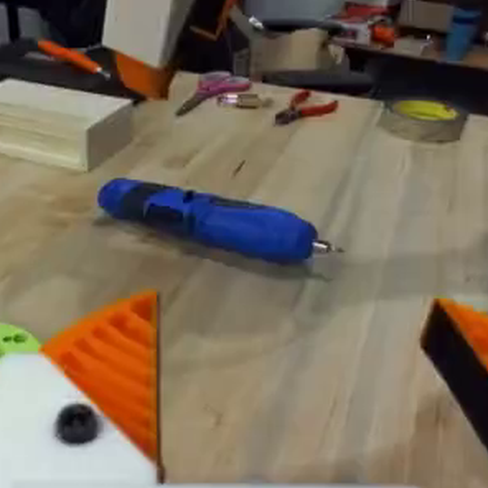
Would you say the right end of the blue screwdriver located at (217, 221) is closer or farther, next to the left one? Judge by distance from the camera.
closer
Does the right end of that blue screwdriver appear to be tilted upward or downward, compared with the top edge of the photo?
down
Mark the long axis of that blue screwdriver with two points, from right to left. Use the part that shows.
(339, 253) and (100, 190)
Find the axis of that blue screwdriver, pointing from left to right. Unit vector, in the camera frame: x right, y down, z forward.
(0.92, 0.26, -0.28)
